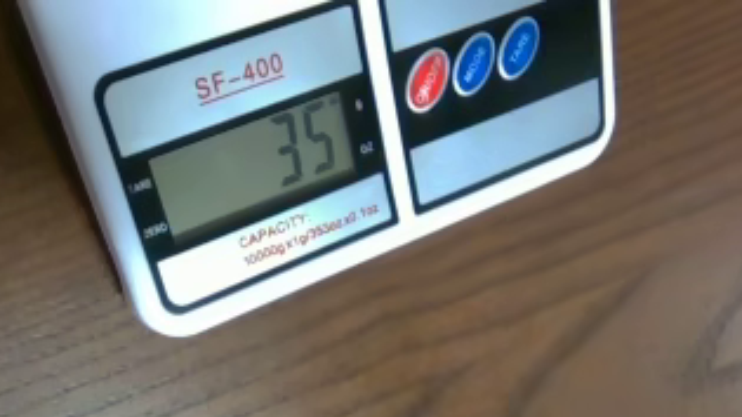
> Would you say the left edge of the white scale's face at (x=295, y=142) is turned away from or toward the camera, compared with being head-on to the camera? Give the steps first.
Normal (right, down, forward): x=0.55, y=0.08, z=-0.83
Result: Toward the camera
